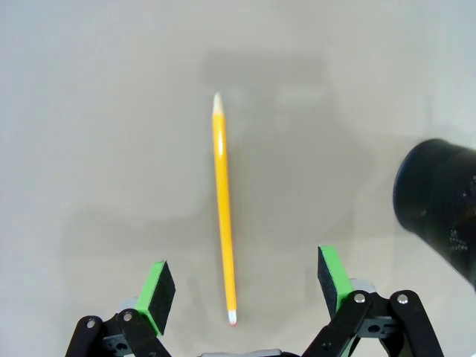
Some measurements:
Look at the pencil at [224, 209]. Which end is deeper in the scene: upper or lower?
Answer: The lower end.
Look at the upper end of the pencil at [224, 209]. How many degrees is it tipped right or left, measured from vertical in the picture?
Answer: 4° left.
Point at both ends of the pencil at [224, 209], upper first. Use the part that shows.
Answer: [217, 93] and [233, 324]
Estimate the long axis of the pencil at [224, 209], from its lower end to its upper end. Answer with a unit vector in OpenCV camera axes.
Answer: [-0.05, -0.97, -0.22]
